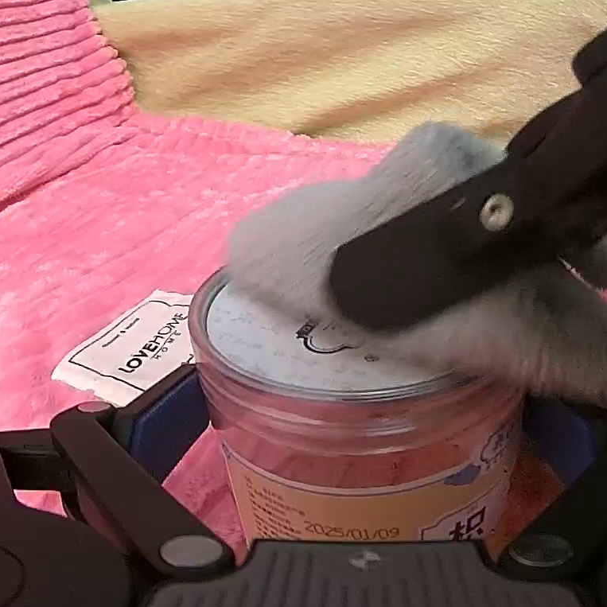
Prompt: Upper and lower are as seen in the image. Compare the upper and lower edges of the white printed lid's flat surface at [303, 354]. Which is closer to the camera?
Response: Lower

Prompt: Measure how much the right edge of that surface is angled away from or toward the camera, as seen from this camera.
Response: 8 deg toward

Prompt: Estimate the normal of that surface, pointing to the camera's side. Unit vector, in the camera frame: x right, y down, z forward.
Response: [-0.08, -0.86, -0.50]

